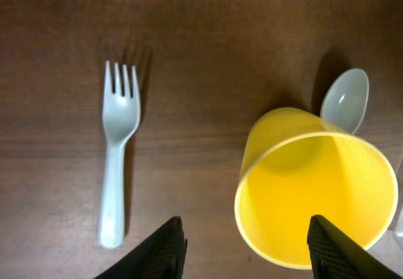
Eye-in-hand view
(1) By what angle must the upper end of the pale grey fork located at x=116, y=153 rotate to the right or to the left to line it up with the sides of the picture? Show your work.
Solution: Ends: upper x=125, y=64; lower x=107, y=248
Result: Turn it to the left by 6 degrees
